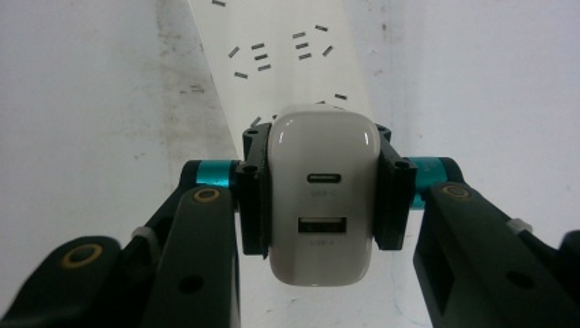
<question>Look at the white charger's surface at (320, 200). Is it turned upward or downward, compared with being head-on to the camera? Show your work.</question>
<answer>Normal (right, down, forward): (-0.02, 0.22, -0.98)
Result: down</answer>
